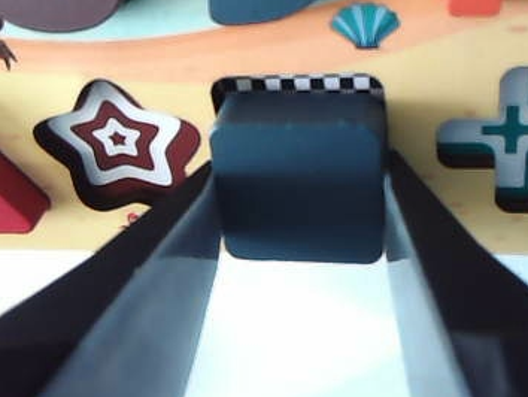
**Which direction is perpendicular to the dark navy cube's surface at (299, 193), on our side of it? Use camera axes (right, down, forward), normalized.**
(-0.16, 0.57, -0.80)

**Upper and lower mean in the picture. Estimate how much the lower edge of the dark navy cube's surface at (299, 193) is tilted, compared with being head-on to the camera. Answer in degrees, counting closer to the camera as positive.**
-35

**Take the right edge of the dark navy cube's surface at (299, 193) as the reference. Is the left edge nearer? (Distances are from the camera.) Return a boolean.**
false

